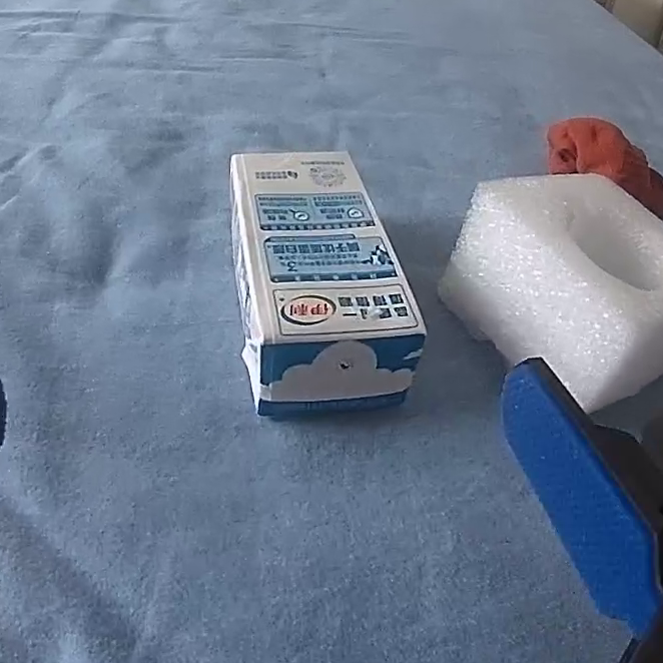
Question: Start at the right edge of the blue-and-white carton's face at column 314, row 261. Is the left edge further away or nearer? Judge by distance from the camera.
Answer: nearer

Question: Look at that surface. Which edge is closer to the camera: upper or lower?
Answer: lower

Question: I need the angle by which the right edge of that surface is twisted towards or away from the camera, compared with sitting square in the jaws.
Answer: 2 degrees away

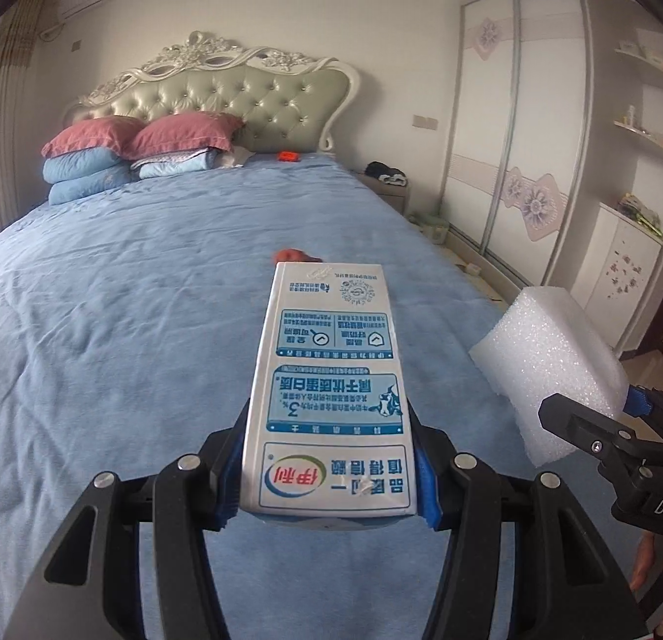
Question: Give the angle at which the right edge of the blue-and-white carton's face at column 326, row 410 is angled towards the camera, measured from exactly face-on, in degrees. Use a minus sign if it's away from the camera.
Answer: -2

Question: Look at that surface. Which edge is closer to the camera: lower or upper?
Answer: lower

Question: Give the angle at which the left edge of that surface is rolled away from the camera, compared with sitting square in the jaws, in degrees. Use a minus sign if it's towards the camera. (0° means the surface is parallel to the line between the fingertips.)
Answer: -2

